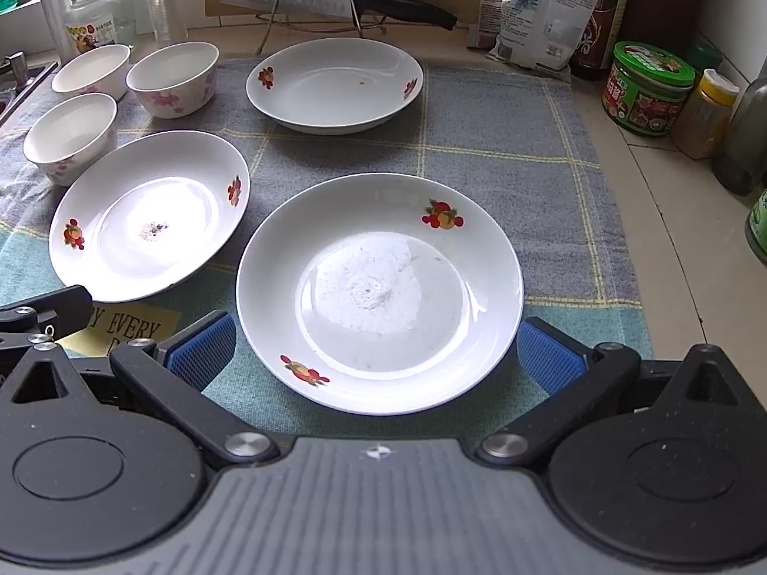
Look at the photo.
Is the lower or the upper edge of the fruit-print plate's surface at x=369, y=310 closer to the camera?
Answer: The lower edge
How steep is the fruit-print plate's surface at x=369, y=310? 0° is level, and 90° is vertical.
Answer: 1 degree
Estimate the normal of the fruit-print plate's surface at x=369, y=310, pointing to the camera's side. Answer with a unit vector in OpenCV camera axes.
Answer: x=0.01, y=-0.53, z=-0.85
